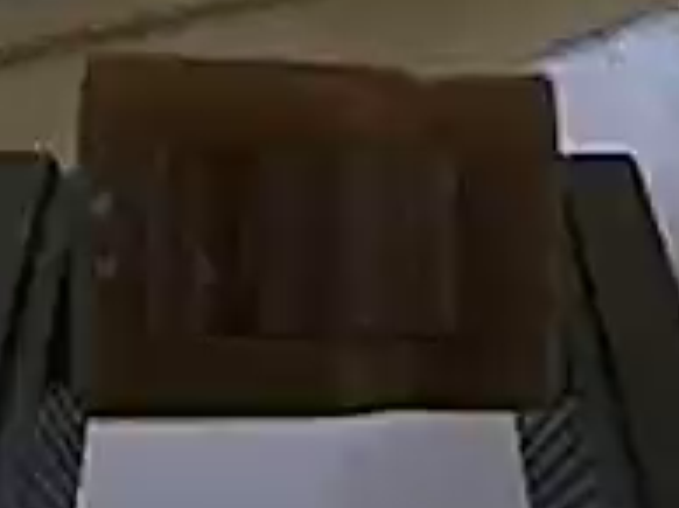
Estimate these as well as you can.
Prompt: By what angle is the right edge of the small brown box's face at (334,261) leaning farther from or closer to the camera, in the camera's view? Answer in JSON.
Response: {"direction": "farther", "degrees": 5}

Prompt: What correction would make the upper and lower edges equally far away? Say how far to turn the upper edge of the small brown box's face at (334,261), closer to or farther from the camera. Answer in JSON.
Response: {"turn": "farther", "degrees": 2}

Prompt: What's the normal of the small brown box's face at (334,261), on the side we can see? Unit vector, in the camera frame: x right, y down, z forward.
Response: (0.09, 0.03, -1.00)

